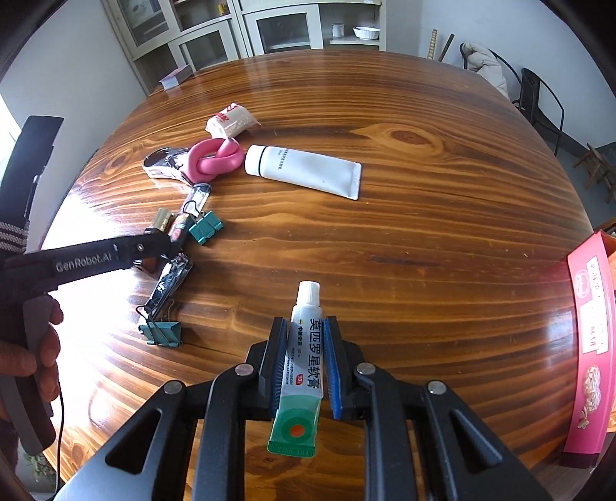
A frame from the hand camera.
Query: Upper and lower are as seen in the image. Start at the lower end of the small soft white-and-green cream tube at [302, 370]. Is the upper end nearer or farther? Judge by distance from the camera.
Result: farther
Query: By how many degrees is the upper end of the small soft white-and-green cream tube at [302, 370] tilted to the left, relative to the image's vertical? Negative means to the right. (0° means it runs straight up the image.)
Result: -6
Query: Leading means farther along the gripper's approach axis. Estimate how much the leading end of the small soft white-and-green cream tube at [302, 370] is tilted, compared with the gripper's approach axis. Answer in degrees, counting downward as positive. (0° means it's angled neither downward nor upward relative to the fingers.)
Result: -30
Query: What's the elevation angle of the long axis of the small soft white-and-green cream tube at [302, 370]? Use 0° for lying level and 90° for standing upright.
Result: 21°
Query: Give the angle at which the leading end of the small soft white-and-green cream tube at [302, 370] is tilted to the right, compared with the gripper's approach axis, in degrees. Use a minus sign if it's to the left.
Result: 6
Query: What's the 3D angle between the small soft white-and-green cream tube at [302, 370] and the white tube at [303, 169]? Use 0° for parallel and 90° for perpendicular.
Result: 89°
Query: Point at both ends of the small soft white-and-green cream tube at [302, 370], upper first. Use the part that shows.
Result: [310, 281] and [293, 456]
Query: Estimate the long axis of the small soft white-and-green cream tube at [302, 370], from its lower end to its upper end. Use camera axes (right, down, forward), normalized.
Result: [0.07, -0.66, 0.75]
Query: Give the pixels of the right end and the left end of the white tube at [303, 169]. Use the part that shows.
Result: [361, 184] and [245, 158]
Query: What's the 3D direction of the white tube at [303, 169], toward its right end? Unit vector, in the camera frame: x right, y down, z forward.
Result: [0.97, 0.22, 0.07]
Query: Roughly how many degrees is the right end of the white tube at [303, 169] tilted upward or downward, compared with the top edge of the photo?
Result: 13° down
